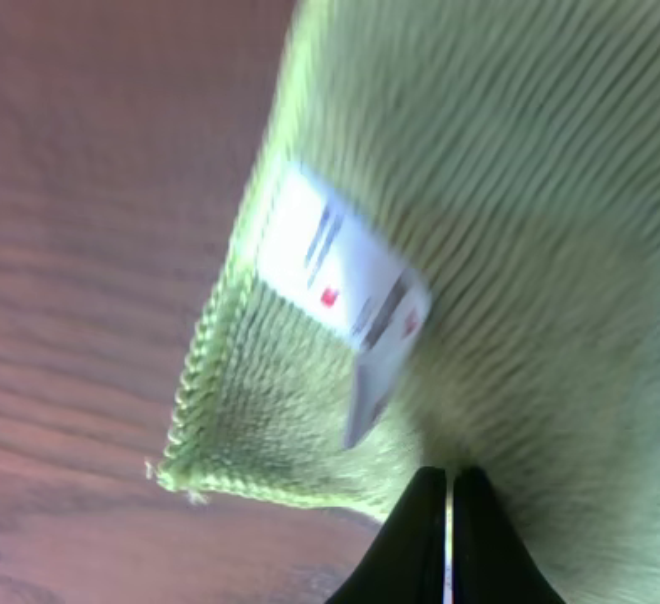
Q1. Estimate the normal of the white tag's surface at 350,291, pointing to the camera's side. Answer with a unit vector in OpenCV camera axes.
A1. x=-0.40, y=0.35, z=-0.85

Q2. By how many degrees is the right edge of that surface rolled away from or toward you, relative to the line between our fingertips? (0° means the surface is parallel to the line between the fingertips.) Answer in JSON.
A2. {"direction": "toward", "degrees": 13}

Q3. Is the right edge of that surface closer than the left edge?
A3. Yes

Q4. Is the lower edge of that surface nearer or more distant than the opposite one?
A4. More distant

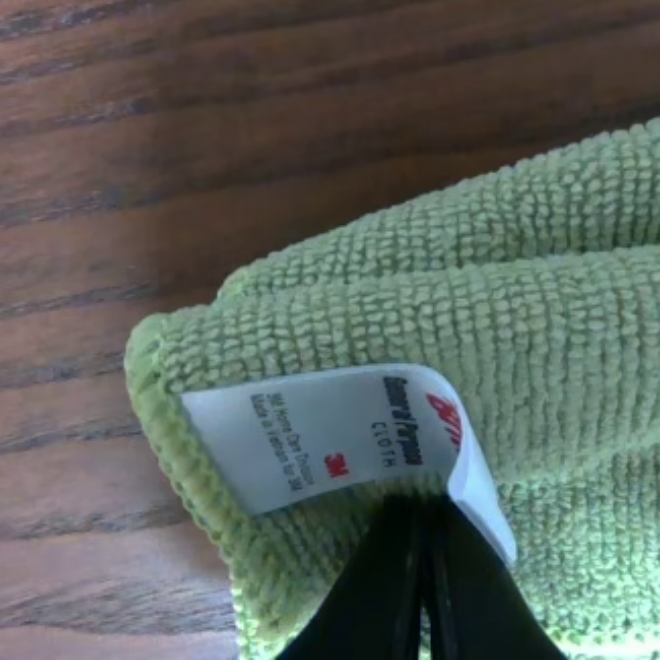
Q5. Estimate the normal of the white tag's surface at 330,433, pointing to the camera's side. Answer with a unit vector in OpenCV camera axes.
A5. x=-0.06, y=0.57, z=-0.82

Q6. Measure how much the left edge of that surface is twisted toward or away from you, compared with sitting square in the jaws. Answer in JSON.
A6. {"direction": "toward", "degrees": 4}

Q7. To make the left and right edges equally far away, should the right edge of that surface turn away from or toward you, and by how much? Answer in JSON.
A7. {"turn": "away", "degrees": 4}

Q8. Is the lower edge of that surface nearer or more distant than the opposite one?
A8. More distant

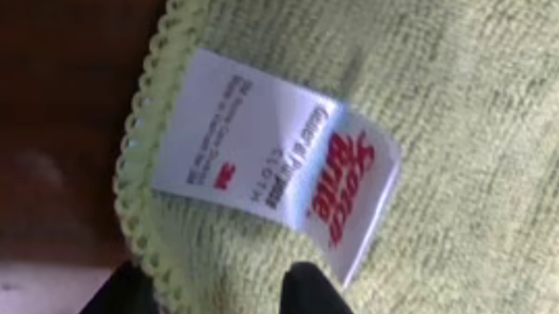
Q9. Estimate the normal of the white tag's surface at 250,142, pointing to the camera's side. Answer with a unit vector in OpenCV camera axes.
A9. x=0.40, y=0.41, z=-0.82

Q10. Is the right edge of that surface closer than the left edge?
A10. No

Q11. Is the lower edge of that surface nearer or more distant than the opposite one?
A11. More distant

